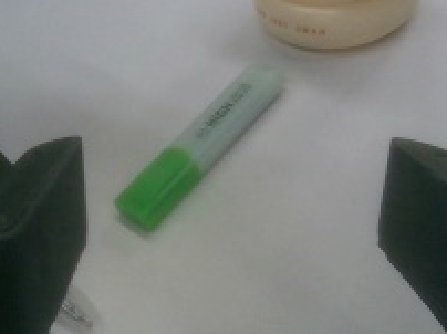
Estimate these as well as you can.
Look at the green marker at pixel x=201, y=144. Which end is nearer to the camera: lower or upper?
lower

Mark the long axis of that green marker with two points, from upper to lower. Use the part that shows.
x=275, y=69 and x=128, y=218

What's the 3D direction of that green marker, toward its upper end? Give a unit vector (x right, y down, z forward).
[0.61, -0.66, 0.44]

